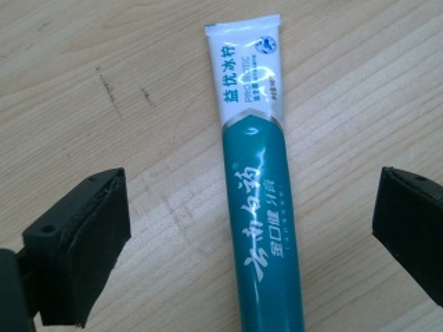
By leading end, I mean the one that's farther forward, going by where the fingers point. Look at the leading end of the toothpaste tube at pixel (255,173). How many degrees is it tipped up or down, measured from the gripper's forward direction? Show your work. Ends: upper (237,20); lower (274,331)
Axis, lower to upper (right, down, forward): (-0.08, -0.95, 0.30)
Fingers: (-0.01, -0.30, 0.95)
Result: Up by 55 degrees.
